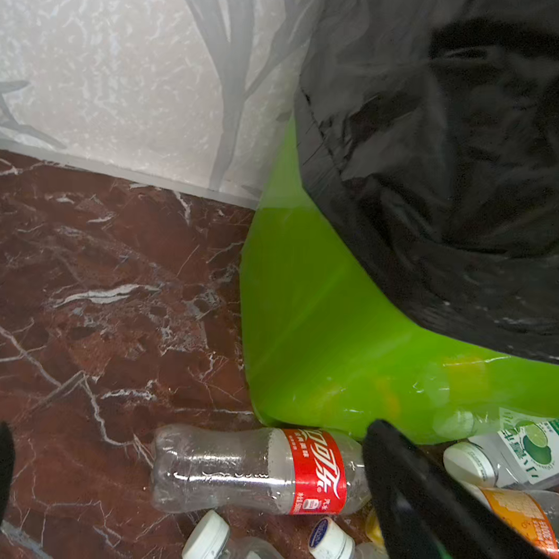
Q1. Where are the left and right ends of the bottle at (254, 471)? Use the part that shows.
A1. (152, 467) and (366, 476)

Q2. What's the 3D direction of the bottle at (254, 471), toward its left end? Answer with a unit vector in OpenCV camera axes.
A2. x=-0.95, y=-0.05, z=-0.30

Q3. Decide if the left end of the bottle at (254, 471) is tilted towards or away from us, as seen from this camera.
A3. towards

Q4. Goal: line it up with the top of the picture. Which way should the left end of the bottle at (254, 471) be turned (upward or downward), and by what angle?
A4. turn it 2° down

